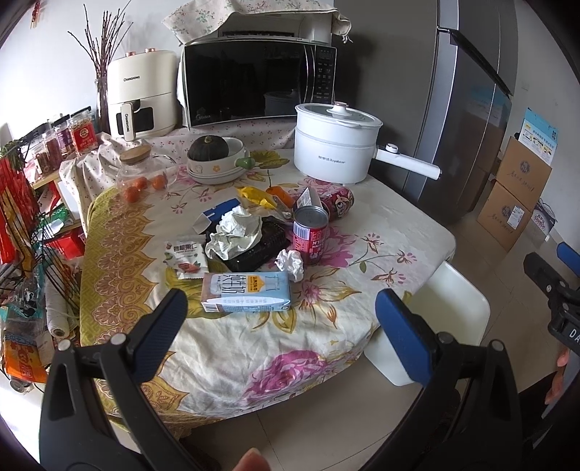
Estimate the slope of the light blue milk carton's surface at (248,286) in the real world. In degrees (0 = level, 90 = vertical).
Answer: 1°
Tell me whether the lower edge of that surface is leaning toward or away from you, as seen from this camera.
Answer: toward
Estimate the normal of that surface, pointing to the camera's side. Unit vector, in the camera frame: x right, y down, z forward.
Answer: x=0.08, y=-0.71, z=-0.70
